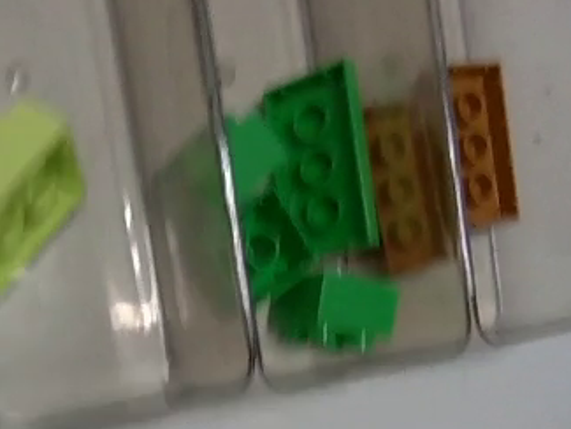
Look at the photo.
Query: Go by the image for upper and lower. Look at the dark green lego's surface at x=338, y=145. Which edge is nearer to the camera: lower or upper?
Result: The lower edge.
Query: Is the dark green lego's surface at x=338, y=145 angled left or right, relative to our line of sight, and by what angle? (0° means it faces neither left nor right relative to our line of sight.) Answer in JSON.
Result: {"direction": "left", "degrees": 23}
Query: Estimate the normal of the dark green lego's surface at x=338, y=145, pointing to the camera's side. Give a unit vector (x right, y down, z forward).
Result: x=-0.44, y=-0.08, z=-0.89
